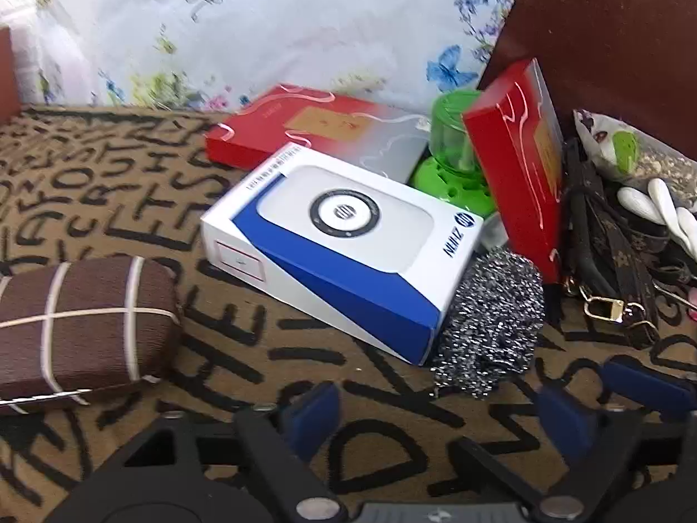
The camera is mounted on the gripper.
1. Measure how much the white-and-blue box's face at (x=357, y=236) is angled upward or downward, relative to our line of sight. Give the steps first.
Normal (right, down, forward): (0.06, -0.63, -0.77)
Result: 43° up
